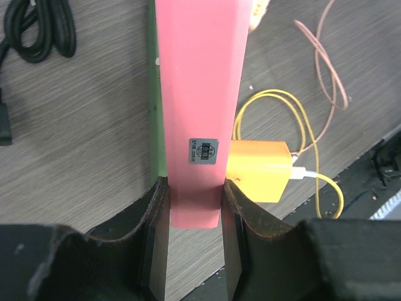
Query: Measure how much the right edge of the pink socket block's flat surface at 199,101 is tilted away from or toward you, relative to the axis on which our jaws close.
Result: Away by 3 degrees
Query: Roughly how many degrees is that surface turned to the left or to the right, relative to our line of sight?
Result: Right by 4 degrees
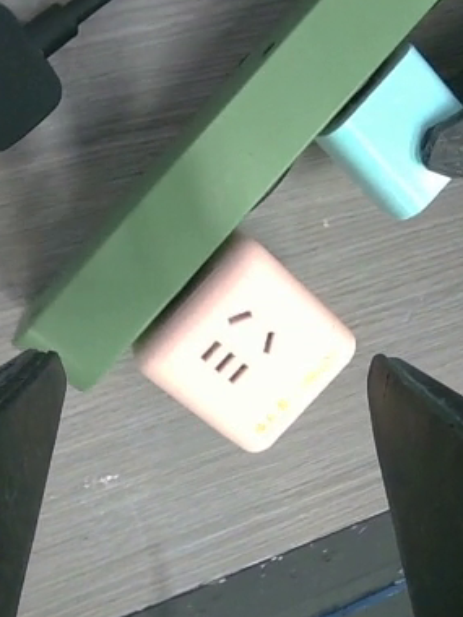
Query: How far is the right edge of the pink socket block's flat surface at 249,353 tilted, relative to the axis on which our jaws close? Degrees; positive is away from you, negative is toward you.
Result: 17
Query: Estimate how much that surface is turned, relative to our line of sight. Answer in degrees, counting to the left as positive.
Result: -21
